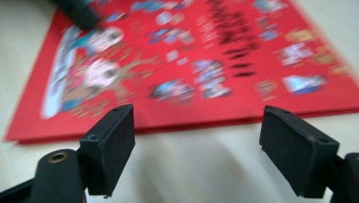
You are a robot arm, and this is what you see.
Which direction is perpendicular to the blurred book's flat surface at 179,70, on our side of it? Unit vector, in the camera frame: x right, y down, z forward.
x=0.04, y=-0.50, z=-0.86
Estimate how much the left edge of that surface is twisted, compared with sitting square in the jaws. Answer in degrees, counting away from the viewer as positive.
-2
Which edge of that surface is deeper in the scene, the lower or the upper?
the upper edge
